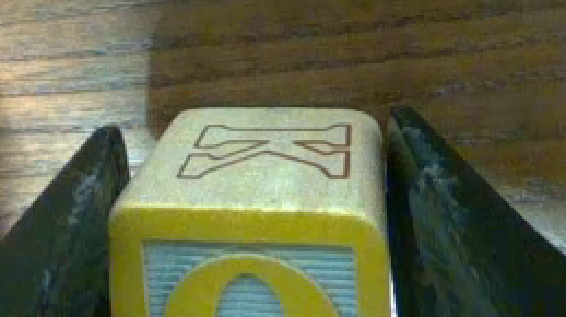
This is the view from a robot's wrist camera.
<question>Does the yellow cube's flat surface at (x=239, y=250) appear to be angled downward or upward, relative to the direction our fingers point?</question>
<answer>Upward</answer>
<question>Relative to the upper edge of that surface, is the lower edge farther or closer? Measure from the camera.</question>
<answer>Farther</answer>
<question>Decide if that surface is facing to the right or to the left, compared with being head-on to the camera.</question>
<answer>To the left</answer>
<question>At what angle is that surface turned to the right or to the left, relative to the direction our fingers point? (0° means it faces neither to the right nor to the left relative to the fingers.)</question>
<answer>To the left by 9 degrees</answer>
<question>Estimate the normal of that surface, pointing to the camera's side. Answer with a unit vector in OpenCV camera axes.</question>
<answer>[-0.09, 0.39, -0.92]</answer>
